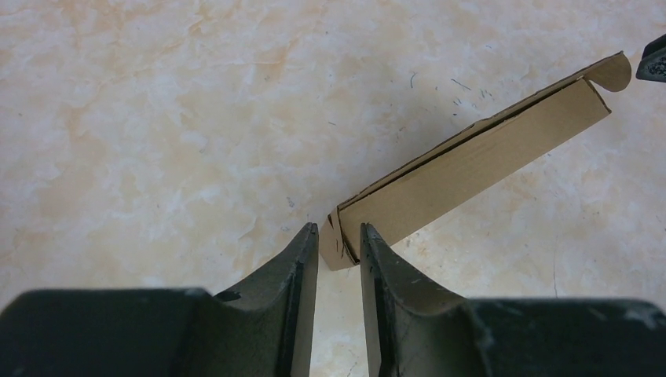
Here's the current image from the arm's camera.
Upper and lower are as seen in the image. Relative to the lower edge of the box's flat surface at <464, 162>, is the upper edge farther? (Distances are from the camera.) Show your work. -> Normal (right, down, forward): (0.16, -0.13, -0.98)
Result: yes
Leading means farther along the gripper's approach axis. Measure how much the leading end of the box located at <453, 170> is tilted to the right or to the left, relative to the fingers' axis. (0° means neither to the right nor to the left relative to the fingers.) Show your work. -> Ends: right <635, 69>; left <316, 245>
Axis, left to right (right, down, forward): (0.87, -0.45, 0.21)
Fingers: (0.01, -0.76, 0.65)
Result: to the right by 61°
